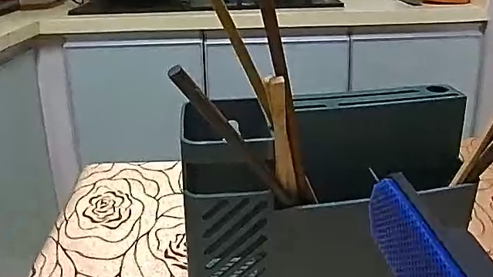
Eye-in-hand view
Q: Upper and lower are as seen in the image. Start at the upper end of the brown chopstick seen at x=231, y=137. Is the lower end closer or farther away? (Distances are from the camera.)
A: farther away
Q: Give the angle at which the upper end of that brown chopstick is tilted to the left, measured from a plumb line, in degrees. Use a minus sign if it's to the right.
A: 32
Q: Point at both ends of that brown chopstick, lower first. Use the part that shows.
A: x=293, y=205 and x=170, y=68
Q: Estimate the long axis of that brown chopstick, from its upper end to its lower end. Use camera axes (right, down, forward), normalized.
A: x=0.49, y=0.57, z=0.66
